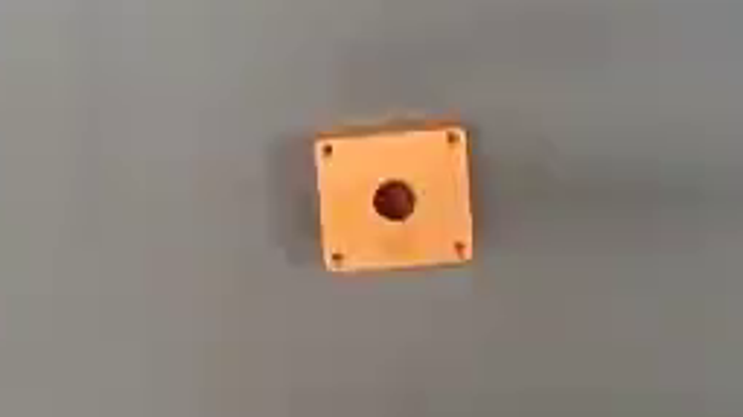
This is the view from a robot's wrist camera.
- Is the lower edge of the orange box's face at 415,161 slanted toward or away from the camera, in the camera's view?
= Away.
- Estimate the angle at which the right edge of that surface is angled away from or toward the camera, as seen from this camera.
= 7 degrees away.
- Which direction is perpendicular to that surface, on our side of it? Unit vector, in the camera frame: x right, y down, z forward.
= x=0.09, y=0.24, z=-0.97
